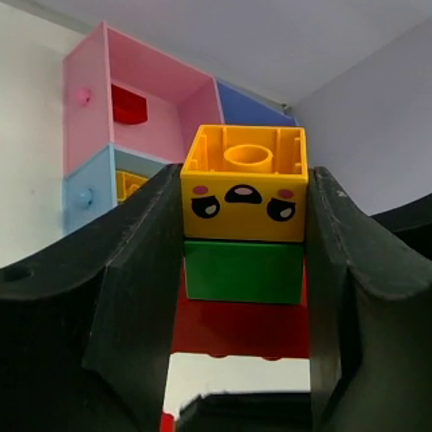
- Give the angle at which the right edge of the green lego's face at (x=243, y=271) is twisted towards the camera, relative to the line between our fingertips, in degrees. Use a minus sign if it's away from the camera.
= 3
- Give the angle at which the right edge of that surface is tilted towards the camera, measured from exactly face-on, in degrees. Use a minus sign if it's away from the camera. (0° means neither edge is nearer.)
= 6
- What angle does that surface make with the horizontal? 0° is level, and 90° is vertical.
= 79°.
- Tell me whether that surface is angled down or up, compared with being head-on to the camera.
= Down.
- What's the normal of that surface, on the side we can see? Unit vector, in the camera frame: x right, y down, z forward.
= (-0.12, 0.58, -0.81)
